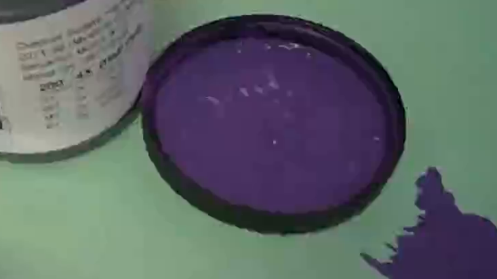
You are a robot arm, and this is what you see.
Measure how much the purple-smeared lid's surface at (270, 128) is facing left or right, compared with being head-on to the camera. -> 10° right
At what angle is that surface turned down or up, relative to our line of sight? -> 36° up
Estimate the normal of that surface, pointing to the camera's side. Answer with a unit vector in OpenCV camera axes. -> (0.12, -0.58, -0.81)
